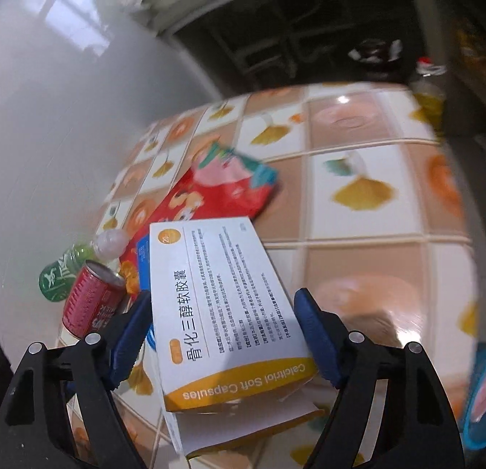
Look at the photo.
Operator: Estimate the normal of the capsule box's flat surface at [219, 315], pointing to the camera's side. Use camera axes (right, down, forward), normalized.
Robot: x=0.10, y=-0.75, z=-0.65
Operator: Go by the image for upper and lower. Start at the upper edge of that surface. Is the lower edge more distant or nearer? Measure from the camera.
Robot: Nearer.
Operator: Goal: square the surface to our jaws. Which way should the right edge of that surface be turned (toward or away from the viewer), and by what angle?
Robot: Turn it 3° toward the viewer.
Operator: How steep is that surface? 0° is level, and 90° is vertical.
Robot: 38°.
